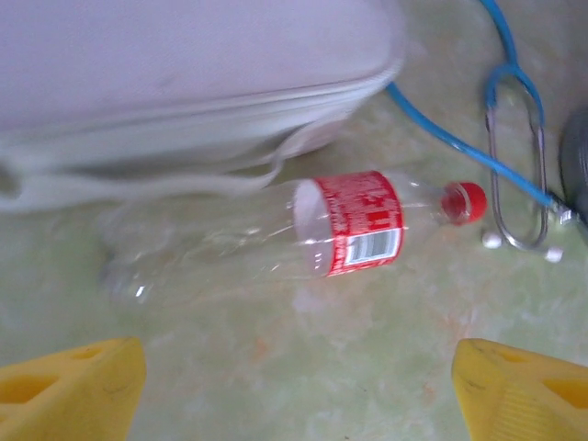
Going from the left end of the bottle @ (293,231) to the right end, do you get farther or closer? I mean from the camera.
farther
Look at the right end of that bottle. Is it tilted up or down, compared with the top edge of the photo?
up
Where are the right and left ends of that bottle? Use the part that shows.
(485,198) and (100,265)
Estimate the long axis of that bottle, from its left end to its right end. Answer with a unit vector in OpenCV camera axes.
x=0.97, y=-0.16, z=0.20
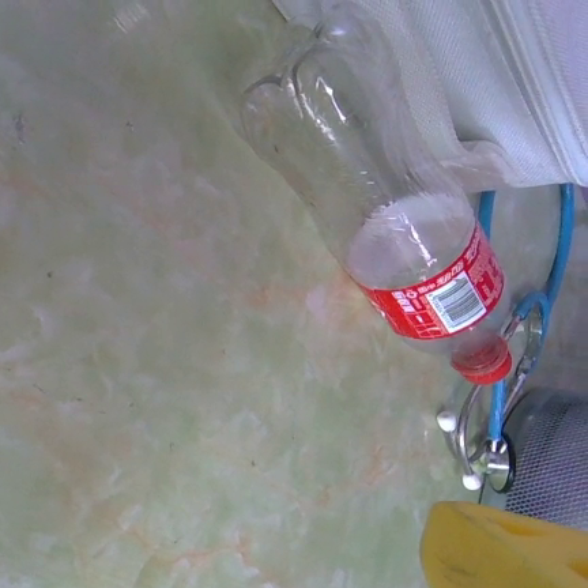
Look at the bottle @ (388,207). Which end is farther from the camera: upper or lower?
lower
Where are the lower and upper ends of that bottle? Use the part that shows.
(495,381) and (283,38)
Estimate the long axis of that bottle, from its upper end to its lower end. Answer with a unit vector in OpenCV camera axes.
x=0.52, y=0.66, z=0.54
